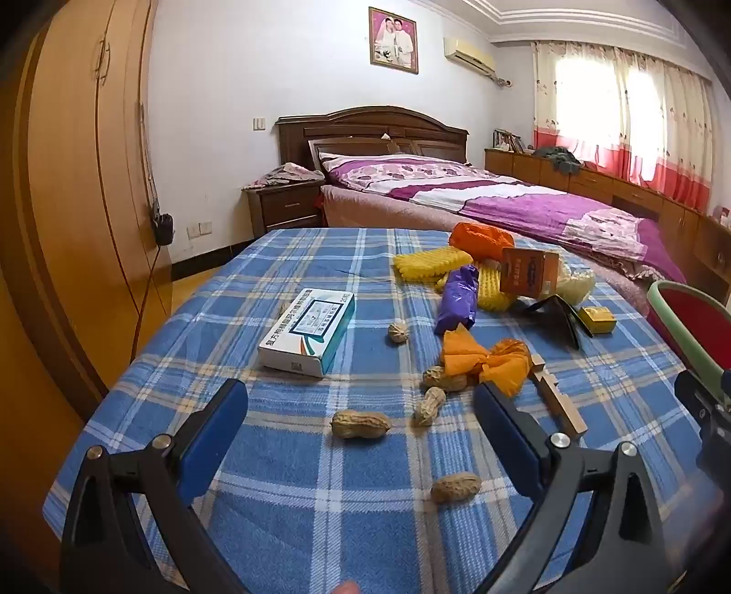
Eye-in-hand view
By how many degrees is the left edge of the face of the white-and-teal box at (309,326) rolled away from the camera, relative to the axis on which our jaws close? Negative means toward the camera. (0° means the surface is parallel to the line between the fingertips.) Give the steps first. Normal (right, down, forward): [-0.02, -0.86, -0.51]
Line between the fingertips: [1.00, 0.01, 0.02]
Result: 2
